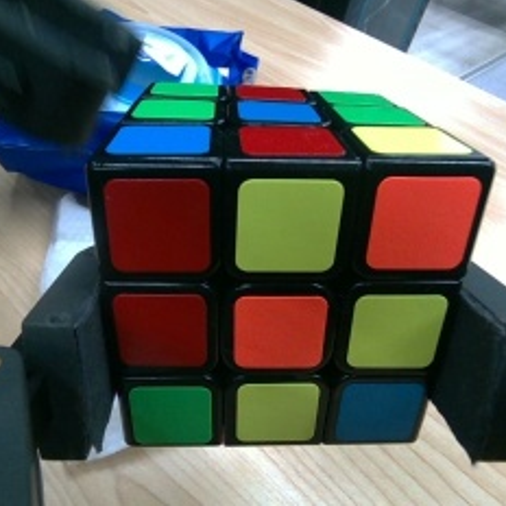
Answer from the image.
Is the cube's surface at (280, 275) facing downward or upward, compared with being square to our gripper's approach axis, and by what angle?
8° down
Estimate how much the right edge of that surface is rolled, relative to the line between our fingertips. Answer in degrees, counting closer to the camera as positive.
-1
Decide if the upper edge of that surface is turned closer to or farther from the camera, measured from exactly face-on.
closer
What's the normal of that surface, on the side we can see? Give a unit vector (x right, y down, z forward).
[0.07, 0.45, -0.89]
